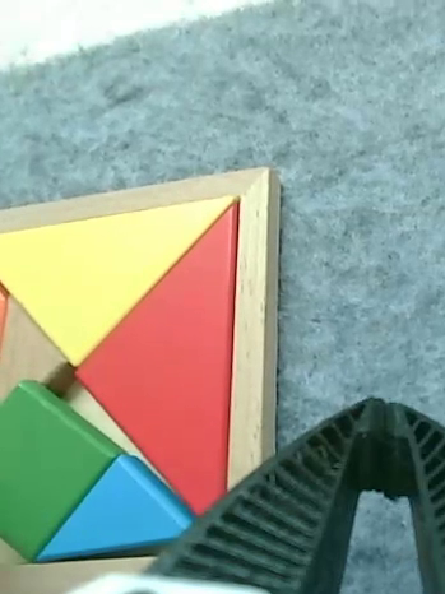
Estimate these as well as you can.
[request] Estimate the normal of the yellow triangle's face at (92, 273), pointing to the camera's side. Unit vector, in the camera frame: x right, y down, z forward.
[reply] (-0.48, -0.32, -0.82)
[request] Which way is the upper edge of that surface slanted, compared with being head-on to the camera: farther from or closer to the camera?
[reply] Farther.
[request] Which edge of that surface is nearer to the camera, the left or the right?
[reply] Right.
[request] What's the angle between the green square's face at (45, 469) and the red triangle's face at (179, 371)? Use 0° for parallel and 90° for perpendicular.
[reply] 3°.
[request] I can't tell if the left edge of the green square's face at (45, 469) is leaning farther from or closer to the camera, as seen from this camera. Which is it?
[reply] Farther.
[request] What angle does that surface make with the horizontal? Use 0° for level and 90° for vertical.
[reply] 3°.
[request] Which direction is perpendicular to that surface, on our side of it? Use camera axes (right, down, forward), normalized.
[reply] (-0.45, -0.28, -0.85)
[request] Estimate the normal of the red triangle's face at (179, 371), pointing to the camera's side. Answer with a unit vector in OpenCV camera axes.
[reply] (-0.47, -0.32, -0.82)
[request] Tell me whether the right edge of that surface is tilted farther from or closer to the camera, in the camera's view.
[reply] Closer.
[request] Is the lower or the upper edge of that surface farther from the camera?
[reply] Upper.
